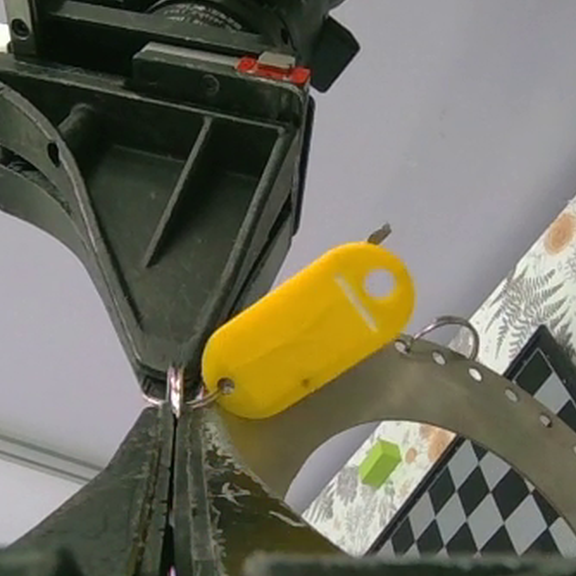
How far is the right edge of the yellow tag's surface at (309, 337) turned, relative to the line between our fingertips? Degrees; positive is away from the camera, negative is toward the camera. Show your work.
Normal (right, down, forward): (-0.03, 0.25, -0.97)
Line between the fingertips: (0.99, 0.01, 0.12)
Result: -8
